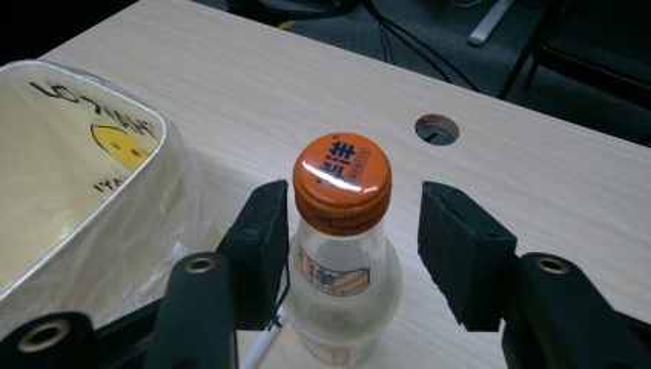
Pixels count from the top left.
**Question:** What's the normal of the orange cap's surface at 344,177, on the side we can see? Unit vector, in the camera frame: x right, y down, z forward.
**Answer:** (-0.02, -0.55, -0.83)

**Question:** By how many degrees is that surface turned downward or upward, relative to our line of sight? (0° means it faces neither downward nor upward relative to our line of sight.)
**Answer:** up by 35 degrees

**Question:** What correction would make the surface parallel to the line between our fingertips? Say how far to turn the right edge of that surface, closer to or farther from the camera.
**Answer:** turn it farther from the camera by 2 degrees

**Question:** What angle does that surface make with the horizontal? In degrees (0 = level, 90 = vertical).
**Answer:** 1 degree

